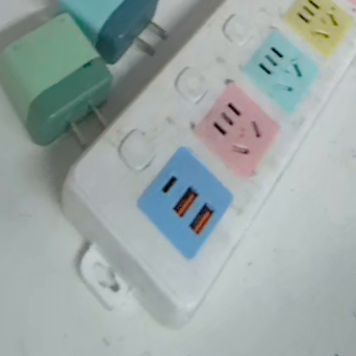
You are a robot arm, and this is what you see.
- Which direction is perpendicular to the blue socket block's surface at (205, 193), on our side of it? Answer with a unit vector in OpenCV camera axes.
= [0.22, -0.37, -0.90]
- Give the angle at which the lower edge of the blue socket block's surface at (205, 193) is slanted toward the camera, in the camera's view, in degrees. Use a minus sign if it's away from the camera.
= 22
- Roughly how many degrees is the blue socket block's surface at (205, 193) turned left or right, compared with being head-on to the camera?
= right by 16°
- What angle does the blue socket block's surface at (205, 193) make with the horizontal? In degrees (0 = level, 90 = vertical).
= 2°
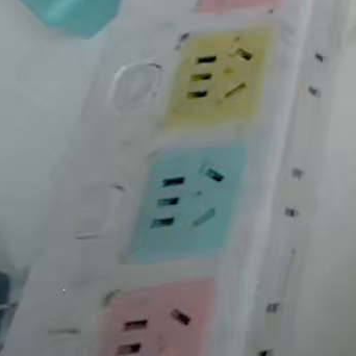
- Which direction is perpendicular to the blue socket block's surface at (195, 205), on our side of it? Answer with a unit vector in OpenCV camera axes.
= [-0.57, -0.22, -0.79]
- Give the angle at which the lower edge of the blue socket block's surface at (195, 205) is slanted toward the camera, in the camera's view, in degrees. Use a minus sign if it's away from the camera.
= 13
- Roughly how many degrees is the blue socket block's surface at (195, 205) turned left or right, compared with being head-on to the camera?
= left by 35°
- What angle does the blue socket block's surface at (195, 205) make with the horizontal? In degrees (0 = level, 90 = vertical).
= 0°
